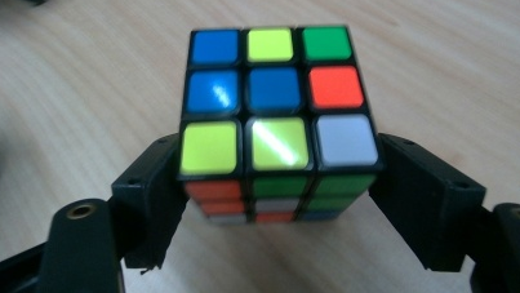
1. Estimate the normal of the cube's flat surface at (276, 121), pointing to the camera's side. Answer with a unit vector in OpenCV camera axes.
(0.02, -0.45, -0.89)
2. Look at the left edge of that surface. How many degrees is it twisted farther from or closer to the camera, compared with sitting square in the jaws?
1° farther from the camera.
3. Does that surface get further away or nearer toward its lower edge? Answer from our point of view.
Nearer.
